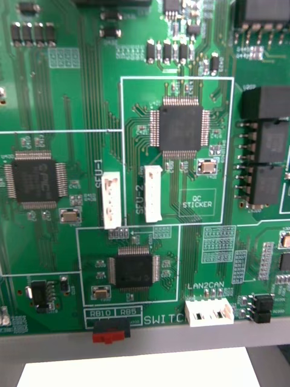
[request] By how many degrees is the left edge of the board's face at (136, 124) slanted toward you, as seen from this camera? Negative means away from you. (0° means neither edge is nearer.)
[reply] 3
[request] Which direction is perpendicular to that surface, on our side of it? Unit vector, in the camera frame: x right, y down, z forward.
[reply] [0.09, 0.27, -0.96]
